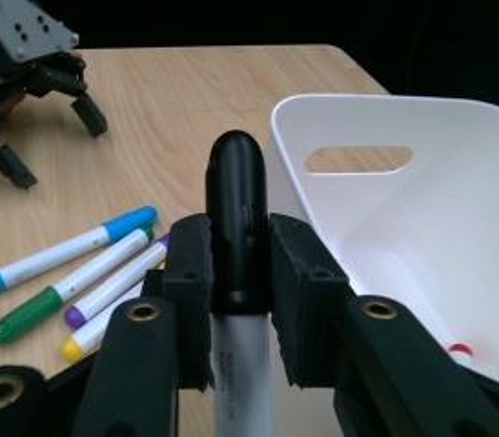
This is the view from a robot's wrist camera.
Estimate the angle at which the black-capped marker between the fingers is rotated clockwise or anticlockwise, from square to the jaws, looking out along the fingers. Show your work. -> Ends: upper x=231, y=130; lower x=244, y=313
Axis, lower to upper (right, down, forward): (-0.07, -0.96, 0.28)
Fingers: (-0.11, -0.31, 0.95)
Result: Anticlockwise by 3 degrees.
